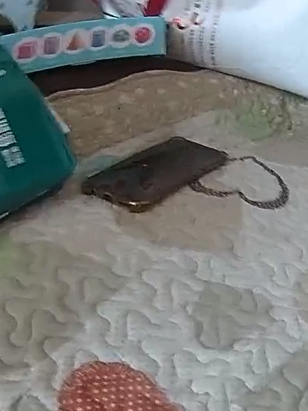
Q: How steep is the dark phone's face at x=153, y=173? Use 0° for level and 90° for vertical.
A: 2 deg
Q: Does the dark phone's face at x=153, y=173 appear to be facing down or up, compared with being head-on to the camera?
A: up
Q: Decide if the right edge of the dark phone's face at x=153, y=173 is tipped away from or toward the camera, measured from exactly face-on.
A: away from the camera
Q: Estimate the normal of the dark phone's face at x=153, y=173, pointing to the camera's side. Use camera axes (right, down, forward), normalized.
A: x=0.12, y=-0.82, z=-0.56
